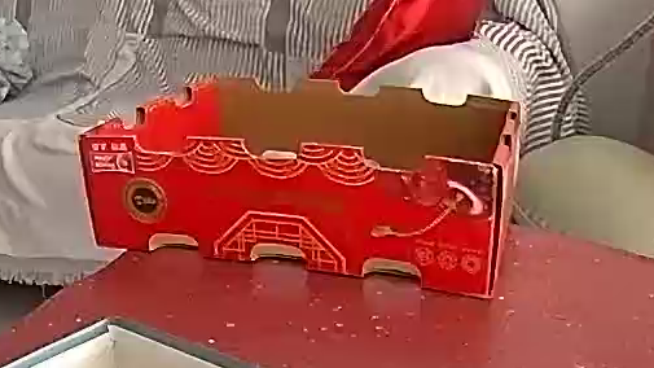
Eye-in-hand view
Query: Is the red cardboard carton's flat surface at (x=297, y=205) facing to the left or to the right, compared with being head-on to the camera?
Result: left
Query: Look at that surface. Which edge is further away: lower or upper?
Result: lower
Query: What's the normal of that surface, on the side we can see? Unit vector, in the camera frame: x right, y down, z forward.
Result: [-0.27, 0.30, -0.92]
